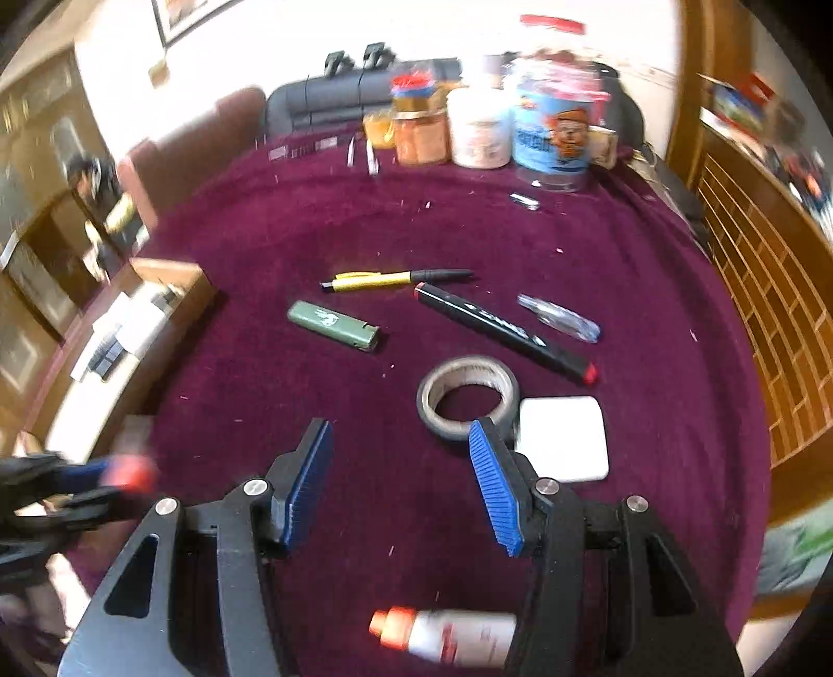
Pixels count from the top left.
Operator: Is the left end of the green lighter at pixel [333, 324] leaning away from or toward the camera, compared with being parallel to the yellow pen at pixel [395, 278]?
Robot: away
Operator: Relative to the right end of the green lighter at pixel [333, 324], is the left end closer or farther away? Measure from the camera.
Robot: farther away
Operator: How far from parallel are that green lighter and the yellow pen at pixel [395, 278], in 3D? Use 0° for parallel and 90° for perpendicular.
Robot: 26°
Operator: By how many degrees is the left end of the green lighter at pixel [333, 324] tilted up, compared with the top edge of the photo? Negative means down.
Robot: 21
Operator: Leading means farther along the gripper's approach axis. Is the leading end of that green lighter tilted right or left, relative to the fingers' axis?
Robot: left
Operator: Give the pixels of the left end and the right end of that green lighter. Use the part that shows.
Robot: [289, 307] and [378, 342]
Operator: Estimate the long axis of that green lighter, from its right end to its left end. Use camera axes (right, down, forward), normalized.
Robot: (-0.89, -0.32, 0.34)
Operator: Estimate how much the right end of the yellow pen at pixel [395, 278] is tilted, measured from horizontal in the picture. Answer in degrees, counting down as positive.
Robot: -4
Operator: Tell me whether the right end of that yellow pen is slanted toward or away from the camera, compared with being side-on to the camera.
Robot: toward
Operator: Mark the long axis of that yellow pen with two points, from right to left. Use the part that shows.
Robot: [471, 274] and [320, 285]
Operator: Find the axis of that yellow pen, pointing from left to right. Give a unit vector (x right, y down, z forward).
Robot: (0.99, -0.04, -0.10)
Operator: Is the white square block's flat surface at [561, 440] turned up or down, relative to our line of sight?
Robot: up
